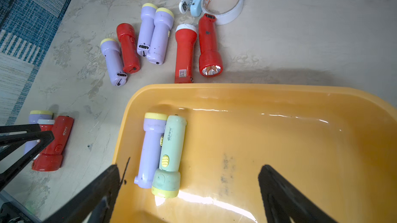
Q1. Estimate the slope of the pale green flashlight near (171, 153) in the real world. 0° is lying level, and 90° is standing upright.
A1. 2 degrees

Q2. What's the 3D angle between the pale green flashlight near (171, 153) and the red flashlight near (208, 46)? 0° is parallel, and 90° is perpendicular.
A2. 11 degrees

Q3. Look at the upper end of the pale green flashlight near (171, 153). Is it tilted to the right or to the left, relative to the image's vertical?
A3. right

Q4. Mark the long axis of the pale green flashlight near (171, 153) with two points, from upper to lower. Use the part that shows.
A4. (177, 115) and (164, 197)

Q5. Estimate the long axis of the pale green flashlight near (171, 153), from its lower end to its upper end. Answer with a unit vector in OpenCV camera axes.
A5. (0.13, -0.97, 0.18)

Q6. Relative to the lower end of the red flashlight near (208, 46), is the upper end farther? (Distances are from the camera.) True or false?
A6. true

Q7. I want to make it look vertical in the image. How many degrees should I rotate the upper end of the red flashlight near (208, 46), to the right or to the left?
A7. turn it 5 degrees right

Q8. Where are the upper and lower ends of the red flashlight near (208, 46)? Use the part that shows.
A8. (205, 13) and (211, 76)

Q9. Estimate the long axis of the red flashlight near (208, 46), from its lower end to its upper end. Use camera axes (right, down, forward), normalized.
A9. (-0.05, -0.98, 0.21)

